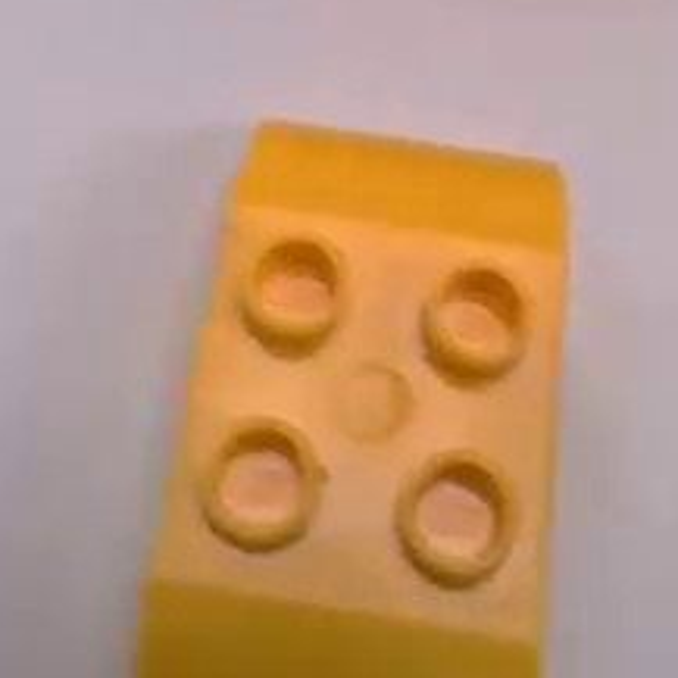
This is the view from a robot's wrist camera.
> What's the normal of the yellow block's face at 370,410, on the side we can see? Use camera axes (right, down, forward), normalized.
(0.02, -0.22, -0.98)
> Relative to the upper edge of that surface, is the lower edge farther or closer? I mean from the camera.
Closer
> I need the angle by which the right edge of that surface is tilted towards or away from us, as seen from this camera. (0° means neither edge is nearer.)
3° away
